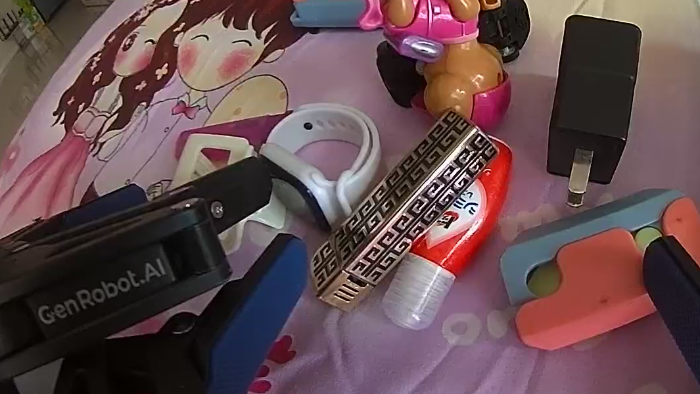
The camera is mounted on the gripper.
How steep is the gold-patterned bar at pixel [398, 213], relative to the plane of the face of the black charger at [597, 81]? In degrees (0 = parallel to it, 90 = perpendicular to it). 10 deg
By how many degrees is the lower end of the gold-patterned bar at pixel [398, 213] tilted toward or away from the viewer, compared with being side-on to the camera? away by 13 deg
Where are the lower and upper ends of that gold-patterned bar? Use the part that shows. [317, 296] and [479, 129]
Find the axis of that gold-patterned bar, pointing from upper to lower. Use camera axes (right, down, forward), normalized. [-0.67, 0.70, 0.25]
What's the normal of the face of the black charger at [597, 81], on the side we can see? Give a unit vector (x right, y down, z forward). [-0.40, -0.31, -0.86]
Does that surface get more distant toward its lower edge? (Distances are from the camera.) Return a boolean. false
